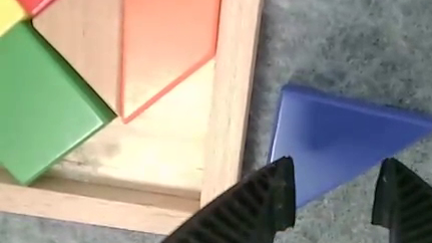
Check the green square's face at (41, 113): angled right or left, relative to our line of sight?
left
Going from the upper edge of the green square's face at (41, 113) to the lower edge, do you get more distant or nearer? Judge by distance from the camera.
more distant
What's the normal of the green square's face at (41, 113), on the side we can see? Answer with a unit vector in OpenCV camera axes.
x=-0.27, y=0.30, z=-0.92
